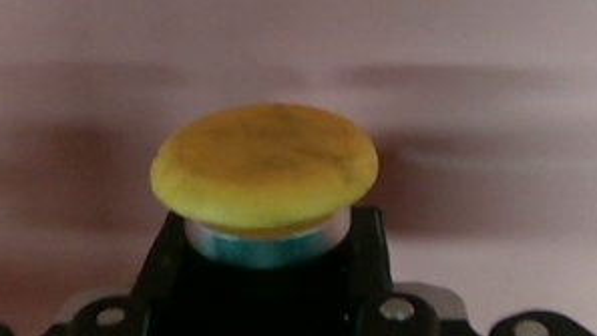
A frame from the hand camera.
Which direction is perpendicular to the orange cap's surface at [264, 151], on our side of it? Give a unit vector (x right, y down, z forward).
(-0.05, -0.83, -0.55)
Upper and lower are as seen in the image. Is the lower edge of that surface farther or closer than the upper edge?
Closer
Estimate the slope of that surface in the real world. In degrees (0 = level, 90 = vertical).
89°
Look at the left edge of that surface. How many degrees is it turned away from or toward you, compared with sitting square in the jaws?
1° away
